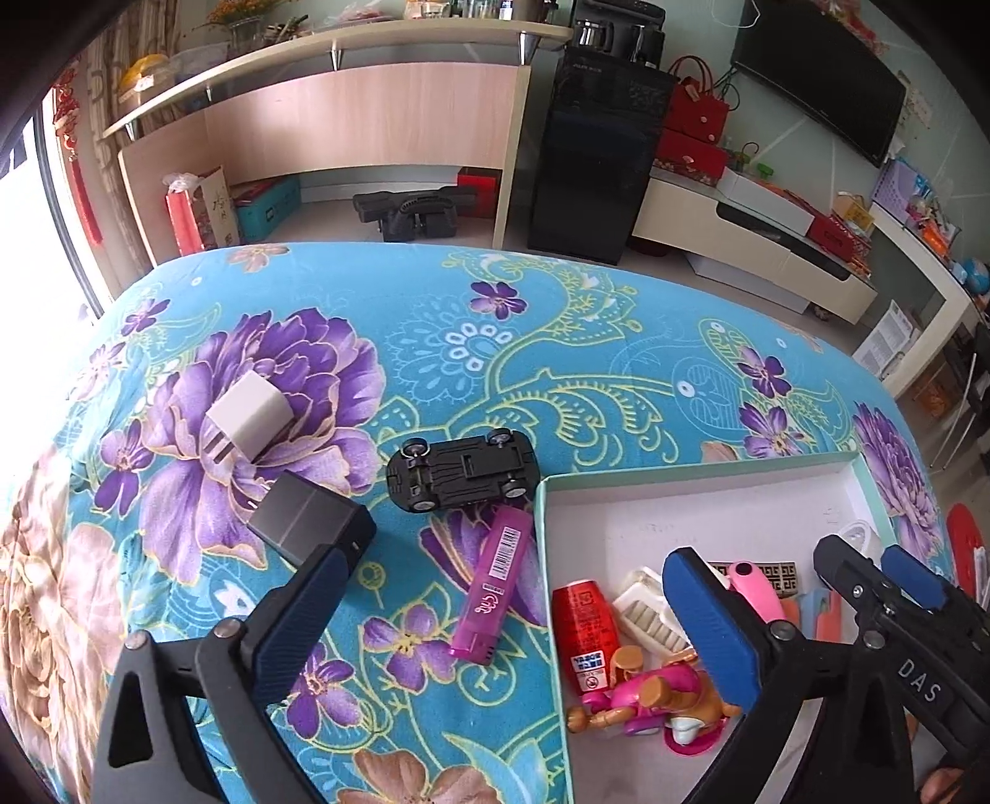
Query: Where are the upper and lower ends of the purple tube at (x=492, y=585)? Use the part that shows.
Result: (x=517, y=508) and (x=467, y=661)
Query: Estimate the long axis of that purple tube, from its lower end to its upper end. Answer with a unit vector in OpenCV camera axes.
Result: x=0.30, y=-0.71, z=0.64
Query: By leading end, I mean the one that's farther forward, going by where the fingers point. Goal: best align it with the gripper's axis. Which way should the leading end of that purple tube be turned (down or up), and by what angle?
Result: Turn it down by 38 degrees.
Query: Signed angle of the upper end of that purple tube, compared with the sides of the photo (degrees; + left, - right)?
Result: -18
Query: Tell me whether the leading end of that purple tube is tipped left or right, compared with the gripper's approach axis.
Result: Right.
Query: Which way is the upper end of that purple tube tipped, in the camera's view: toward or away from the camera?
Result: Away from the camera.
